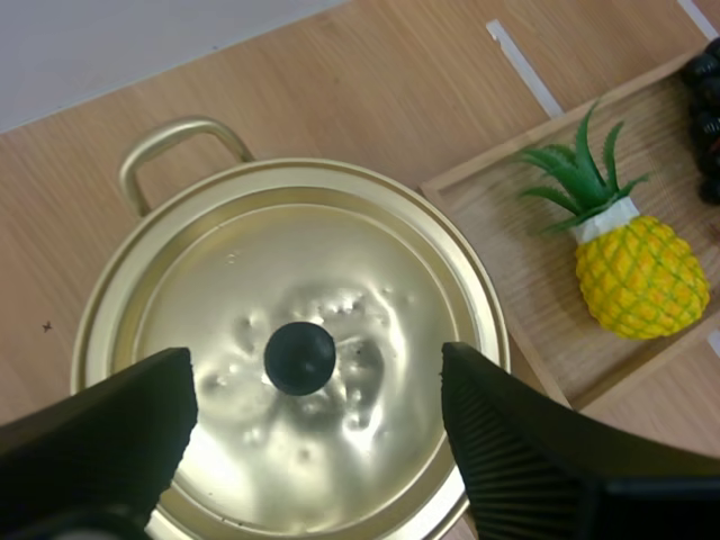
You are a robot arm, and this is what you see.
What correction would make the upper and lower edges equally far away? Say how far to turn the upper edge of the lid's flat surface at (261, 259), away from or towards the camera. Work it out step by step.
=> Normal (right, down, forward): [0.08, -0.24, -0.97]
Result: Turn it 15° towards the camera.
